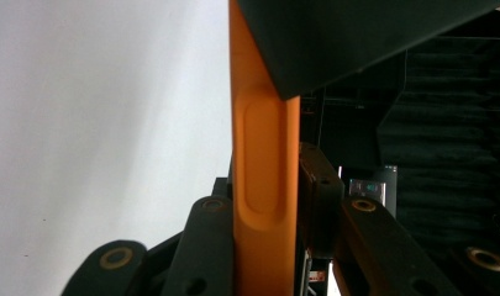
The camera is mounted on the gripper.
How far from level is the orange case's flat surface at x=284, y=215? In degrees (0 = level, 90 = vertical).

74°

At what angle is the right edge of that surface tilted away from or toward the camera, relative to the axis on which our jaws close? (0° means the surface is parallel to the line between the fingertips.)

1° toward

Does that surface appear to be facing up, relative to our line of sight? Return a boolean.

false

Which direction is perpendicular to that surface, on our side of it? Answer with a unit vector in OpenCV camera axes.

[-0.01, 0.19, -0.98]

